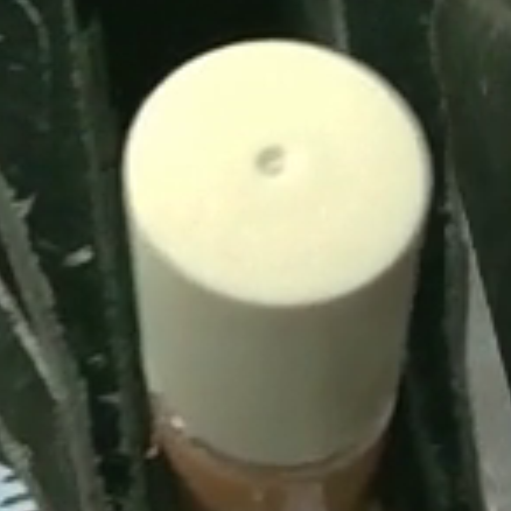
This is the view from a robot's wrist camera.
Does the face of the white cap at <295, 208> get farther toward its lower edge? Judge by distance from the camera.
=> no
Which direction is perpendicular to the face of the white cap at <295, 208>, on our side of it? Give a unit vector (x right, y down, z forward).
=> x=-0.01, y=-0.41, z=-0.91
